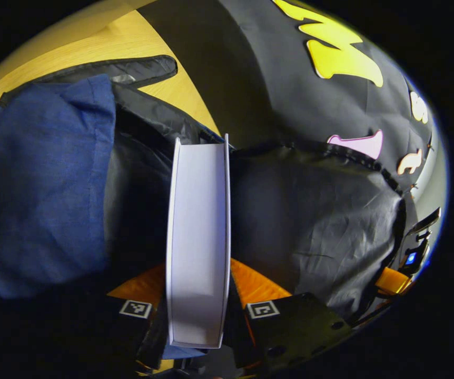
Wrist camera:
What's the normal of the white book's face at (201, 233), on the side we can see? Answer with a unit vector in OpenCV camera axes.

x=0.12, y=-0.33, z=-0.93

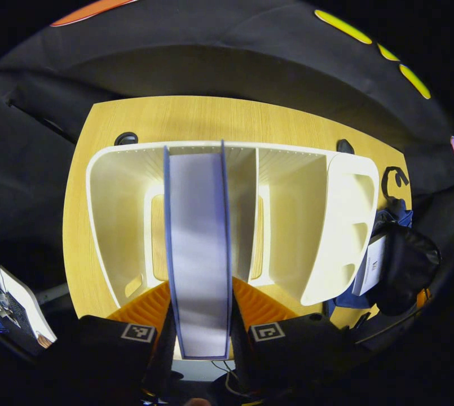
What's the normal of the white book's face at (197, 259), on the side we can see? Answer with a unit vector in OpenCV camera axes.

x=0.12, y=-0.15, z=-0.98

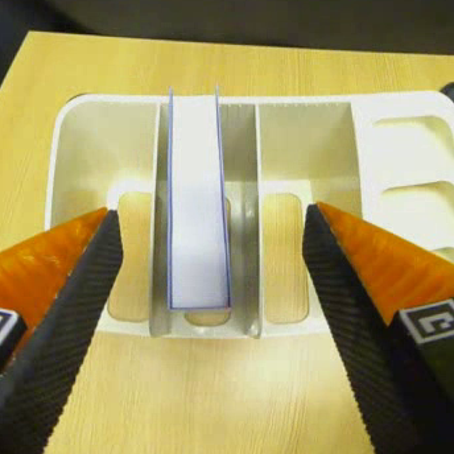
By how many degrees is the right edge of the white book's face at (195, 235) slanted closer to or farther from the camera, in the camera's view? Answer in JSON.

{"direction": "farther", "degrees": 1}

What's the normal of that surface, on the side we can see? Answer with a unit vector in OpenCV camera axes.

x=0.08, y=-0.31, z=-0.95

